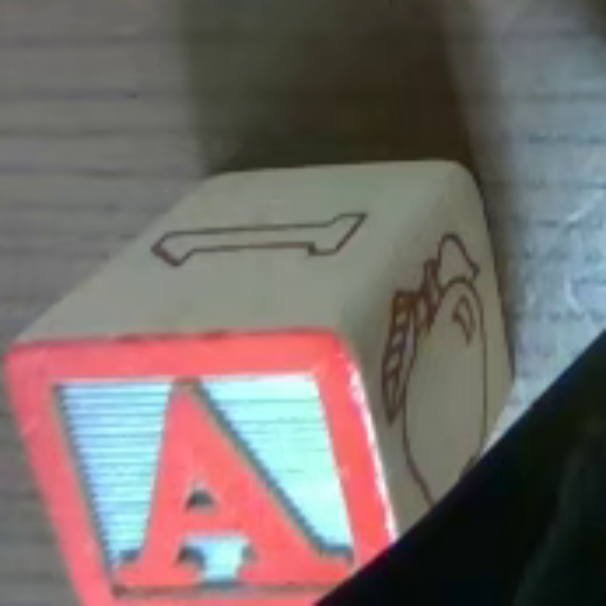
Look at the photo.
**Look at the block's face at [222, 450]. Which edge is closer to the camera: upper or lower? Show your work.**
Normal (right, down, forward): x=-0.41, y=0.51, z=-0.76
Result: The upper edge

